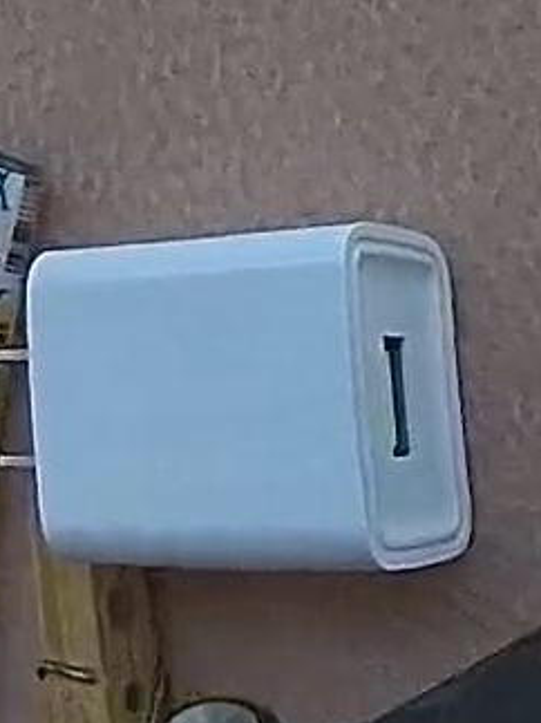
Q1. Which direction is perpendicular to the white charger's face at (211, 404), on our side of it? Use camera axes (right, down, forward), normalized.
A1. [-0.57, -0.02, -0.82]

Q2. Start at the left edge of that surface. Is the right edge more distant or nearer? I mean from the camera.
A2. nearer

